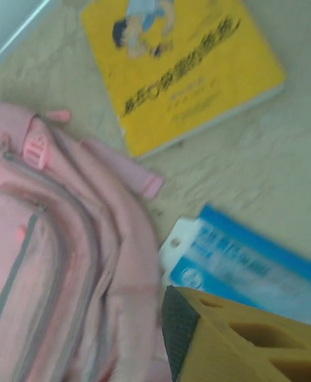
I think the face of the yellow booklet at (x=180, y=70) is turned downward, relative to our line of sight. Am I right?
nope

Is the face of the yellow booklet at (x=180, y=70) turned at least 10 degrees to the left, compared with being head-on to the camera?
yep

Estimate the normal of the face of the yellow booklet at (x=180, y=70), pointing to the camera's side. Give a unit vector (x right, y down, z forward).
x=-0.39, y=-0.10, z=-0.92

